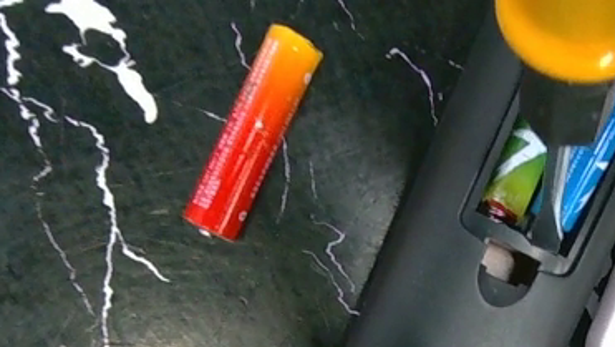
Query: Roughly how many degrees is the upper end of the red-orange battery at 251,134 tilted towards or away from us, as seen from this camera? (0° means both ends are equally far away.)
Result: away by 6°
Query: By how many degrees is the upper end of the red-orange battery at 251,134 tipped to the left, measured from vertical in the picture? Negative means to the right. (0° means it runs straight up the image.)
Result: -25
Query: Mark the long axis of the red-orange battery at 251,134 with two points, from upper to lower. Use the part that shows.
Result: 298,34 and 207,230
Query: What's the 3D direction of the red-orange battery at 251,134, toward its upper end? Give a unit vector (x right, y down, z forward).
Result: (0.45, -0.89, 0.10)
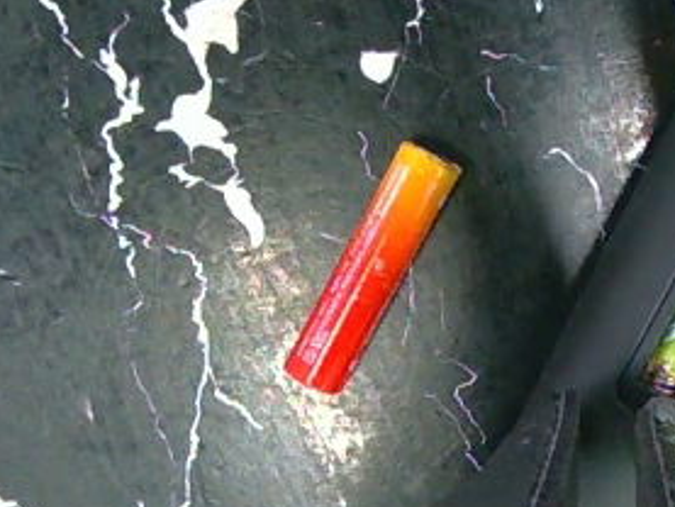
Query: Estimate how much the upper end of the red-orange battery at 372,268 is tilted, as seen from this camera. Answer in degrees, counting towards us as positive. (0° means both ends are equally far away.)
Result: 14
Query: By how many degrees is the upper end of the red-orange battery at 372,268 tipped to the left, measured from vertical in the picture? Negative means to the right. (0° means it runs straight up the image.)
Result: -28
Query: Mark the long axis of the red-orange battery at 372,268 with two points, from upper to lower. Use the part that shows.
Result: 433,152 and 310,387
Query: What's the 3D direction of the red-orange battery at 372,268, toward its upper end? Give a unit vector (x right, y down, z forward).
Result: (0.43, -0.87, -0.24)
